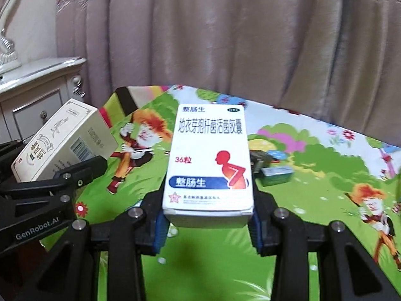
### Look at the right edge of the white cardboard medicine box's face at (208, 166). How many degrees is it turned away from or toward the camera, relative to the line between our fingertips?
1 deg toward

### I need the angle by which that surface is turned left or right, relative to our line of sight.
1 deg left

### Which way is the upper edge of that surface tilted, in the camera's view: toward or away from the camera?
away

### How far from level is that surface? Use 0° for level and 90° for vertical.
23 deg

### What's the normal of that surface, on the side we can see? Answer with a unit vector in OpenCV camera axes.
x=-0.06, y=-0.53, z=-0.84

